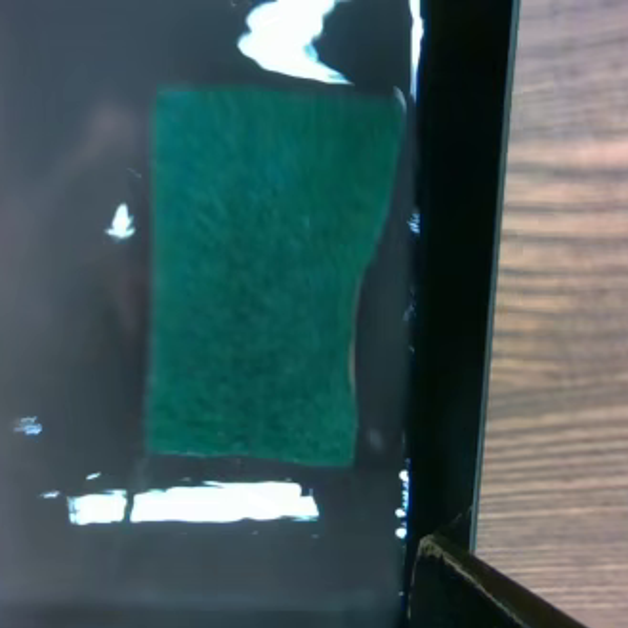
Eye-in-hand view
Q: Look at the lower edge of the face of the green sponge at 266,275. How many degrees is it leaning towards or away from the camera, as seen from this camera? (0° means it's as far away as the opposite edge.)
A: away from the camera by 14 deg
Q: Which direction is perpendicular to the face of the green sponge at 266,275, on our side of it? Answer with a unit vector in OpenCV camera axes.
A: (0.08, 0.30, -0.95)
